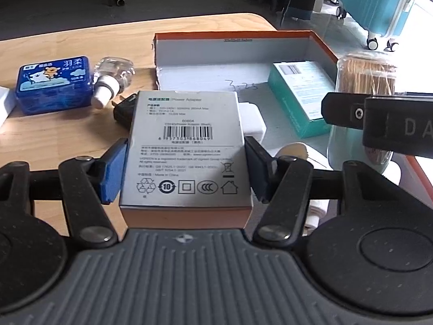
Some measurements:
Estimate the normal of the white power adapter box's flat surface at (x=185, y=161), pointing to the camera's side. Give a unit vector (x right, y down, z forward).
x=0.06, y=-0.57, z=-0.82
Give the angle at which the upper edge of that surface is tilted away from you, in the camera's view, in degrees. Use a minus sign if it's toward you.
35
